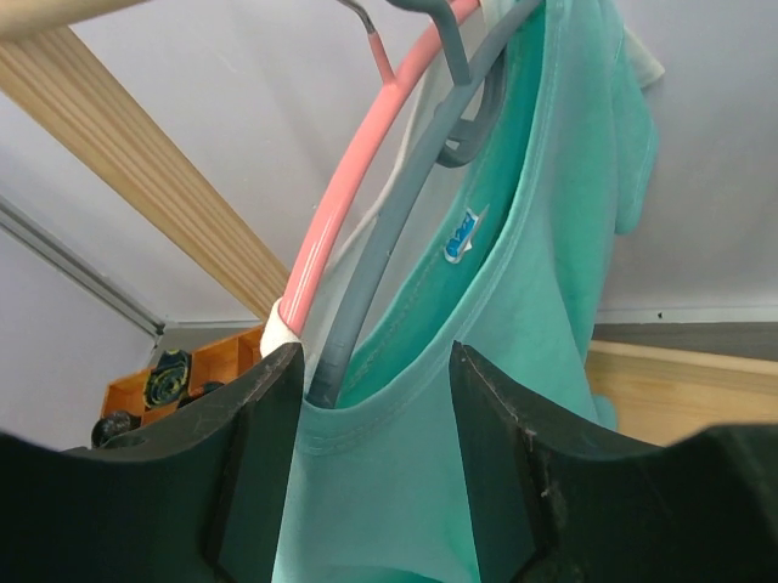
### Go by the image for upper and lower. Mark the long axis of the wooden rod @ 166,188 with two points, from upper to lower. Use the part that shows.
13,33 and 280,303

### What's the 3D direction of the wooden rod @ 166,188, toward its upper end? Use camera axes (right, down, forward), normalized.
x=-0.34, y=-0.54, z=-0.77

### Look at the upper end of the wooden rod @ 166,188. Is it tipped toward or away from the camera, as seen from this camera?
Toward

